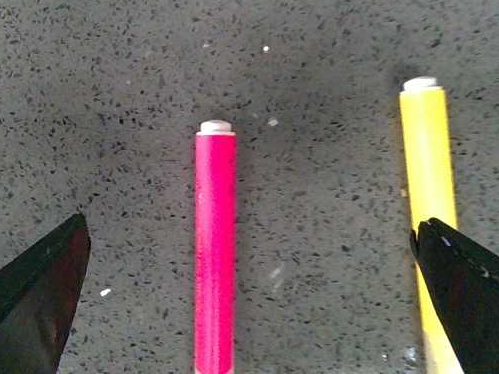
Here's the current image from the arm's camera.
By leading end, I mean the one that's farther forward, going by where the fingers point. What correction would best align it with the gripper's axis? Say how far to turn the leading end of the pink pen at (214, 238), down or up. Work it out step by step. Ends: upper (215, 120); lower (212, 373)
Axis, lower to upper (right, down, forward): [0.02, -0.99, -0.10]
Fingers: [-0.07, -0.60, 0.80]
Result: turn it 59 degrees down
